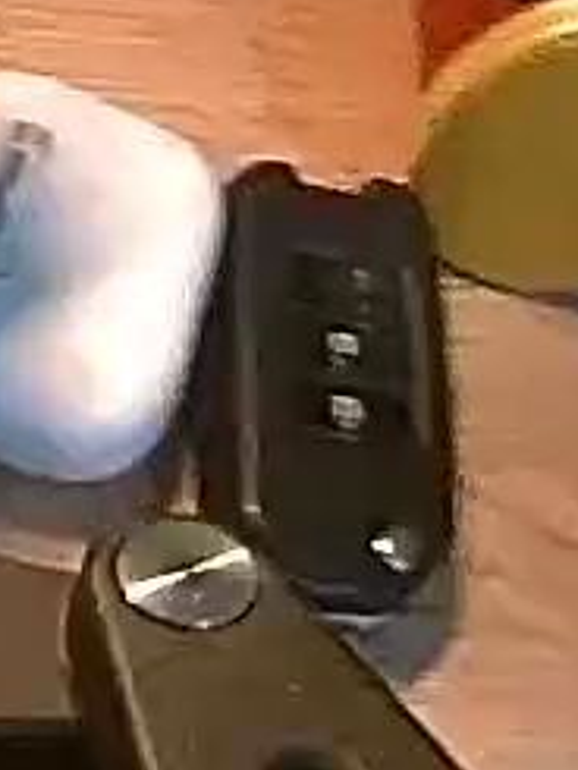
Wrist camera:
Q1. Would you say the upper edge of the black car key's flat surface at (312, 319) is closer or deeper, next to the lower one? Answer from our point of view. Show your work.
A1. Normal (right, down, forward): (0.44, -0.50, -0.74)
Result: Deeper

